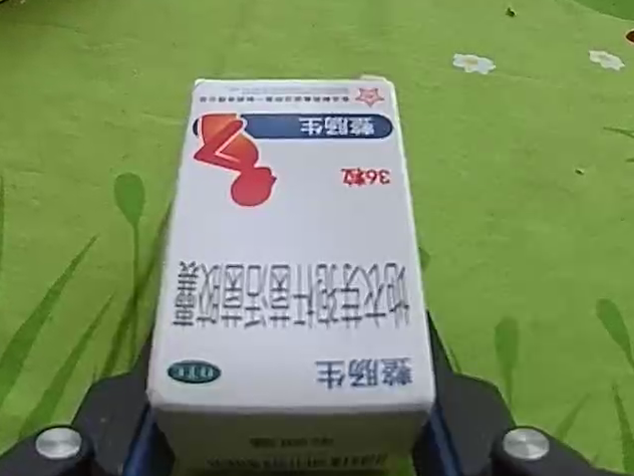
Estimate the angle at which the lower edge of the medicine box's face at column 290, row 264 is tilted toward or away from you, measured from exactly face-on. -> 31° toward
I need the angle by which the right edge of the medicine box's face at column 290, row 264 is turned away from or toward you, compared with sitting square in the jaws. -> 0°
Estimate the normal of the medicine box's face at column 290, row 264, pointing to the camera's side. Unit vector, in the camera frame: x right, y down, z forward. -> x=0.02, y=-0.55, z=-0.84
